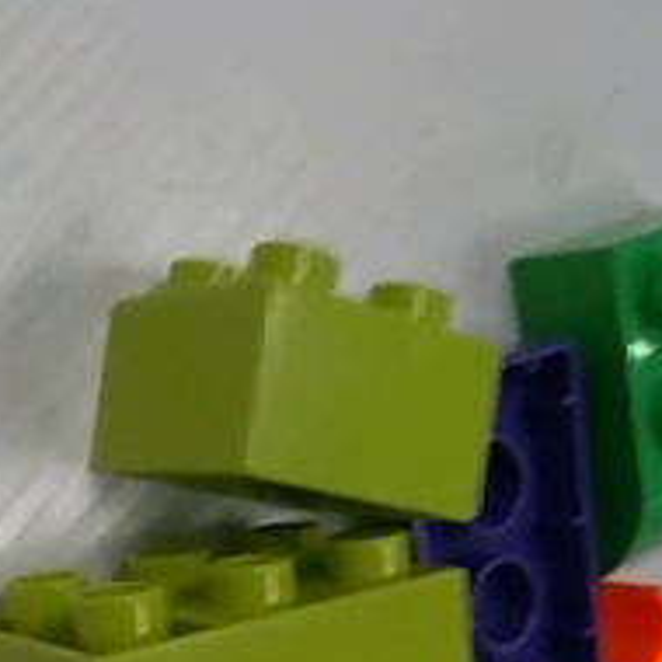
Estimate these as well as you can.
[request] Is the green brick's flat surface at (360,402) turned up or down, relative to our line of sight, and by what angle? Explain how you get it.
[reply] Normal (right, down, forward): x=0.60, y=-0.08, z=-0.79
Result: 3° up
